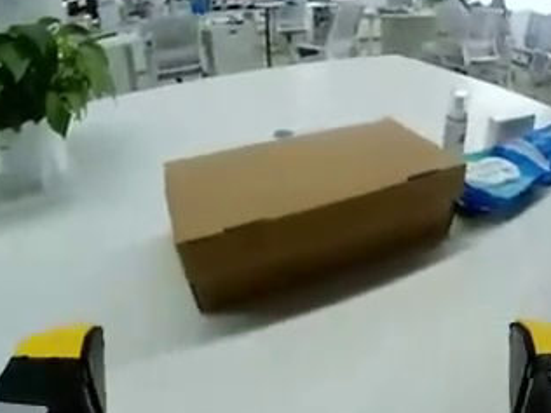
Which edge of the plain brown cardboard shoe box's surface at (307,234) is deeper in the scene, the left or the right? right
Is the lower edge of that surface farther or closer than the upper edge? farther
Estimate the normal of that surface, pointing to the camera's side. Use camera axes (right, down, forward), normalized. [0.31, 0.53, -0.79]
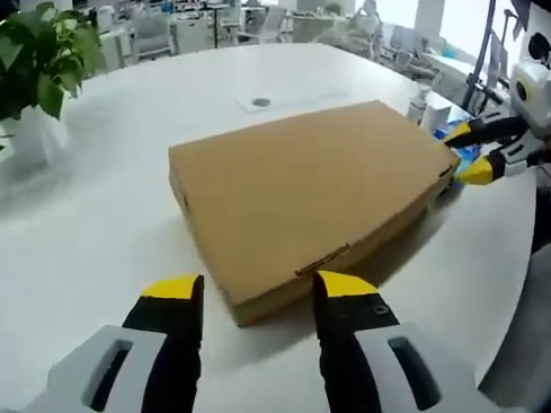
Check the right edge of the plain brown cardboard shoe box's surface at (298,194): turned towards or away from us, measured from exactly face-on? away
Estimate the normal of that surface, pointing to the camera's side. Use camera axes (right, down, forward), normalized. [0.09, -0.62, -0.78]
